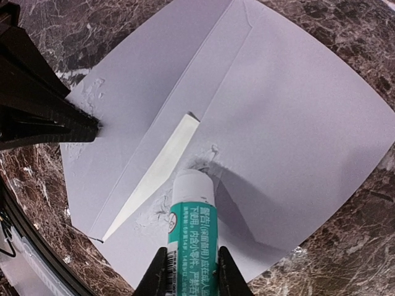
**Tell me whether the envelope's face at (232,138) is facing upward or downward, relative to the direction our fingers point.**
Upward

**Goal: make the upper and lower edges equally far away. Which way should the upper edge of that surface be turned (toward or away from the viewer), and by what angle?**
Turn it away from the viewer by 4°

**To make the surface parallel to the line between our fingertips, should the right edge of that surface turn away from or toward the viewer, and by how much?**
Turn it away from the viewer by 22°

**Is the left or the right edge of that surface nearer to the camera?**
The right edge

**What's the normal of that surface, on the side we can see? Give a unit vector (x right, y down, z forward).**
(-0.35, 0.11, -0.93)

